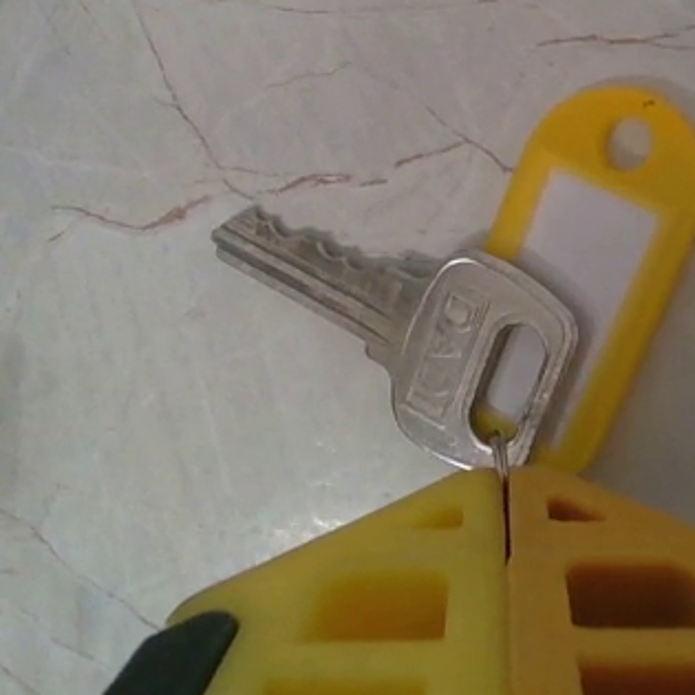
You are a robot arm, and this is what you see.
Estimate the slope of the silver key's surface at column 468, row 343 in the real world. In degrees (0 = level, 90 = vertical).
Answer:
5 deg
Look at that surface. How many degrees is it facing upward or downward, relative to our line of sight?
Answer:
9 deg down
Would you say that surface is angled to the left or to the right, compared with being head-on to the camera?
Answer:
left
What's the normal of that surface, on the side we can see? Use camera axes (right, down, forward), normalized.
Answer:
[-0.58, 0.13, -0.80]
